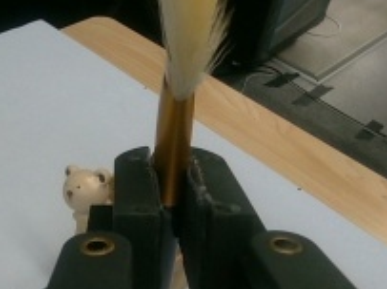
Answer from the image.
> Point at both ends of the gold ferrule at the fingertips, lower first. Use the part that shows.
[169, 206] and [178, 81]
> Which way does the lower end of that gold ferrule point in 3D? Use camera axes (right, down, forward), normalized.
[-0.09, 0.94, 0.33]
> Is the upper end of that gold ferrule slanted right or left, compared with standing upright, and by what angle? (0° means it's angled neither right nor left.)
4 deg left
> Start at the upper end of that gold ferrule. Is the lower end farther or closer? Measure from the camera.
farther
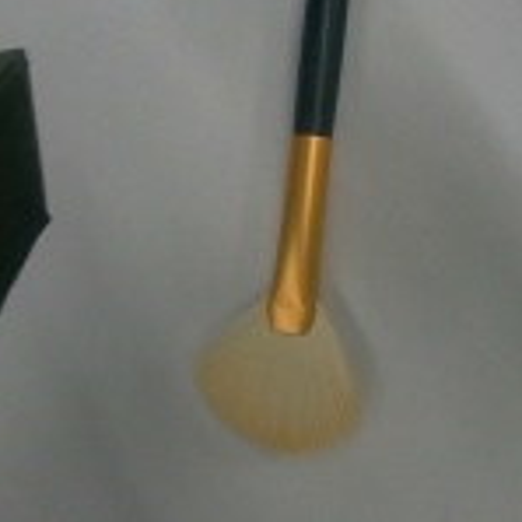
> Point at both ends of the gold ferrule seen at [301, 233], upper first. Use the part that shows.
[312, 136] and [290, 333]
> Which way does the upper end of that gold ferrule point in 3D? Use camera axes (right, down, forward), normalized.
[0.11, -0.99, -0.12]
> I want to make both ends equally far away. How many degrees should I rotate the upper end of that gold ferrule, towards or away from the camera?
turn it 5 deg away from the camera
